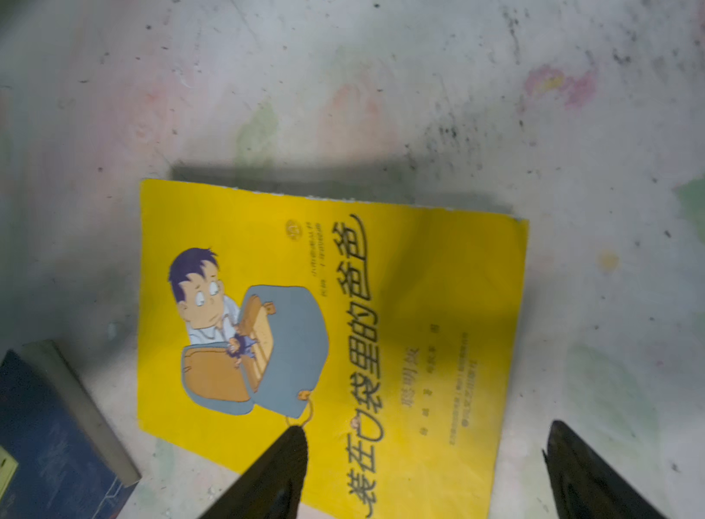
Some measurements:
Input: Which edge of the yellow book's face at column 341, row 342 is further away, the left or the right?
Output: The left edge.
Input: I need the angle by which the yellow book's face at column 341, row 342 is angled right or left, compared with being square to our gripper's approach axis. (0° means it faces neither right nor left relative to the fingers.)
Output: Left by 19°.
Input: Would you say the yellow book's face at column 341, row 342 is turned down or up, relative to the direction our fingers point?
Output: Up.
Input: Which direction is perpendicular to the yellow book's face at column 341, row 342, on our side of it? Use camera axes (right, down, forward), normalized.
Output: x=-0.51, y=0.07, z=-0.86
